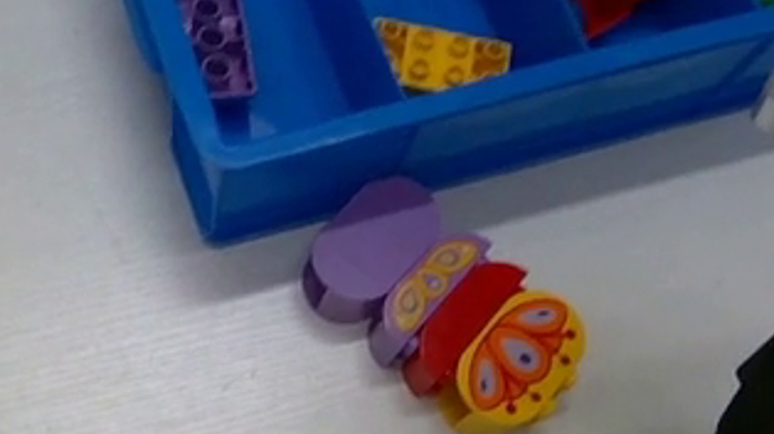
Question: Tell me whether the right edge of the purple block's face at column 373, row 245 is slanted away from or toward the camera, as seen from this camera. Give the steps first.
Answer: Normal (right, down, forward): [0.22, -0.39, -0.89]
Result: Away from the camera.

